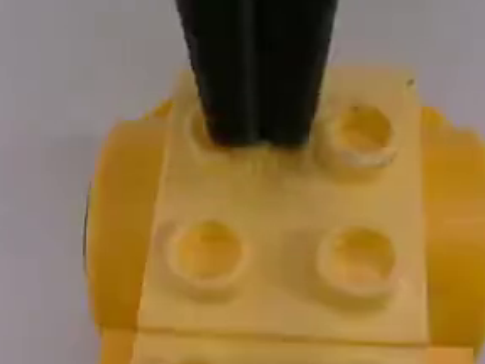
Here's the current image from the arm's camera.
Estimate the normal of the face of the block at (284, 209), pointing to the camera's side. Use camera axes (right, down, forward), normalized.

(-0.09, -0.43, -0.90)

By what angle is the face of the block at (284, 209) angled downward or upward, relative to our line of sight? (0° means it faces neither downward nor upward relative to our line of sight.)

23° up

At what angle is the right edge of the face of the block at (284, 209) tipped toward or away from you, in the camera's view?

2° toward

